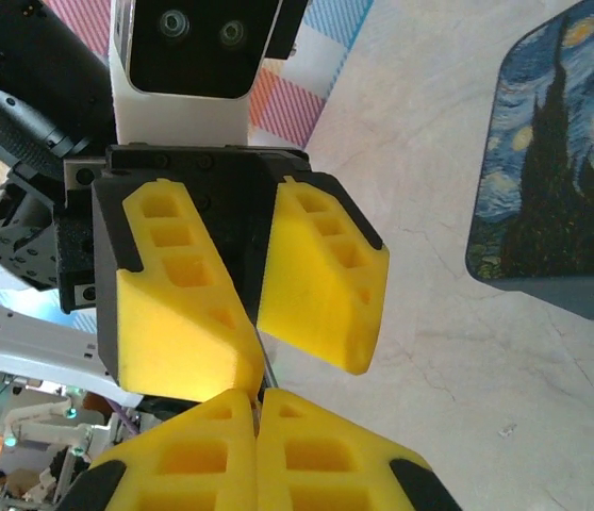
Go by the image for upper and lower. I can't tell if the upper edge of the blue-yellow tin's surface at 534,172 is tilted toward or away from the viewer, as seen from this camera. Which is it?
away
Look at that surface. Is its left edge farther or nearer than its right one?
farther
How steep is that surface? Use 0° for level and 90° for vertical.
1°
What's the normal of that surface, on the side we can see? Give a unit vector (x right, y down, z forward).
[-0.86, -0.31, -0.40]
